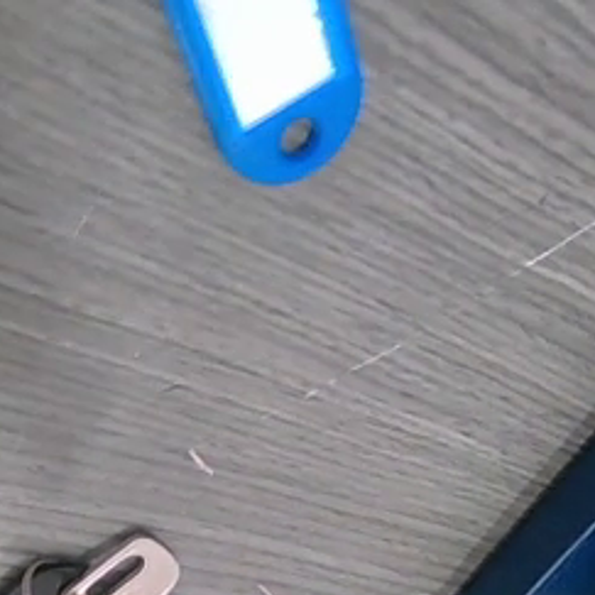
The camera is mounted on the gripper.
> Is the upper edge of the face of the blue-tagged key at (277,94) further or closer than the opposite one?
closer
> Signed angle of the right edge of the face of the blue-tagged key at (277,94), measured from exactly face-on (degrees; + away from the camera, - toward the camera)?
24
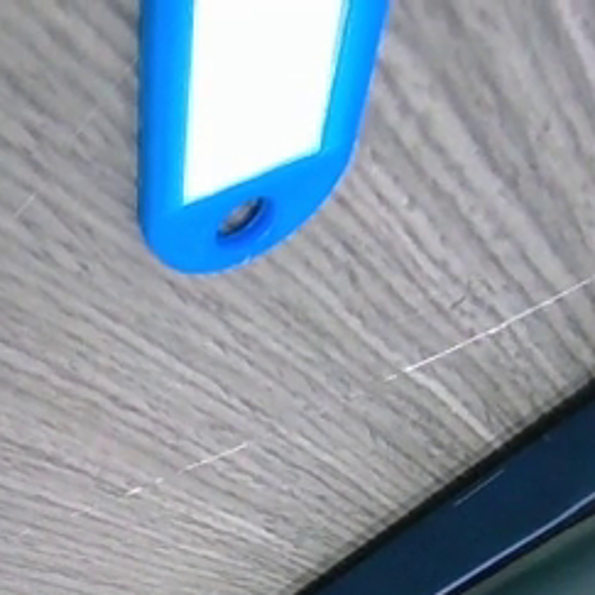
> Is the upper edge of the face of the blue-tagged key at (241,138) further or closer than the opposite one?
closer
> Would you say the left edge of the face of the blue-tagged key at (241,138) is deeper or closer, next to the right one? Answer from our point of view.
closer
